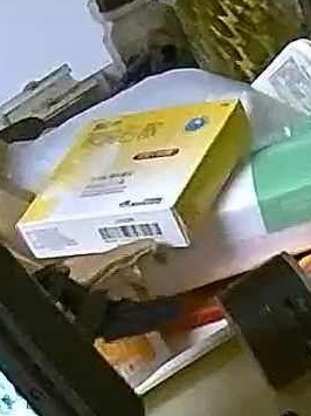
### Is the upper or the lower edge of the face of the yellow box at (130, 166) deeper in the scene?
Upper.

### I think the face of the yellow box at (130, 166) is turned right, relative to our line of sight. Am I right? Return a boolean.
False

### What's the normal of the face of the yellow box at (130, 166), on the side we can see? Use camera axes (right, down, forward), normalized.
(-0.40, -0.74, -0.53)

